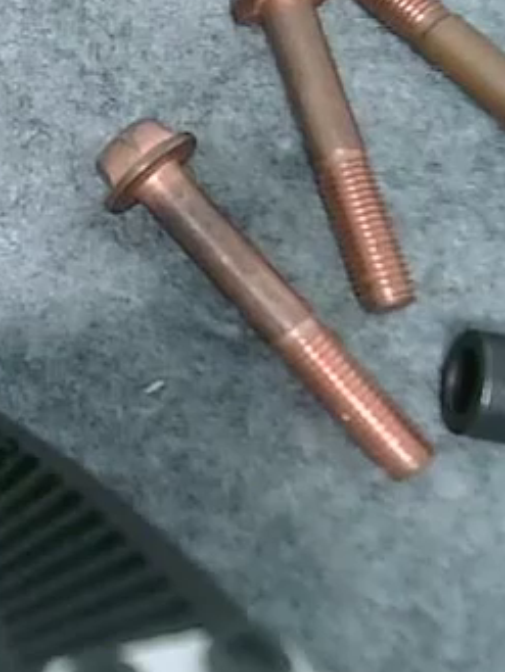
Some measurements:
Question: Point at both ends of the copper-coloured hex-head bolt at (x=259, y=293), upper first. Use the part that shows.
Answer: (x=119, y=134) and (x=418, y=472)

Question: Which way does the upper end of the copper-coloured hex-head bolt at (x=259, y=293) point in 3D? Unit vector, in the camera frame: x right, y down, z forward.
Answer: x=-0.63, y=-0.77, z=0.01

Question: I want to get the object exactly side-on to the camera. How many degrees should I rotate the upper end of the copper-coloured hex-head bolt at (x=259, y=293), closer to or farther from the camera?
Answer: Turn it 3° closer to the camera.

